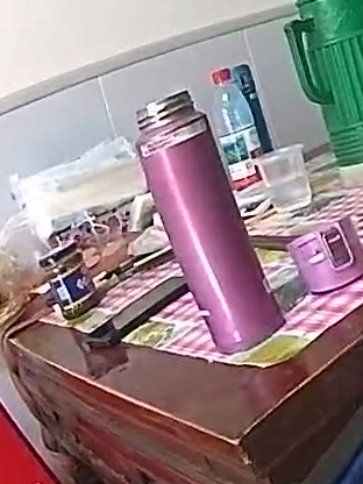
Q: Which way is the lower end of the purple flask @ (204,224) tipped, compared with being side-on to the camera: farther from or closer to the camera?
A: Farther.
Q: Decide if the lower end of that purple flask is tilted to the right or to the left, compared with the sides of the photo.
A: Right.
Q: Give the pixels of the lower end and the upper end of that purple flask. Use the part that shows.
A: (255,346) and (162,98)
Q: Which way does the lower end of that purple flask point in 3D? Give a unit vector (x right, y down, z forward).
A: (0.39, 0.91, 0.16)
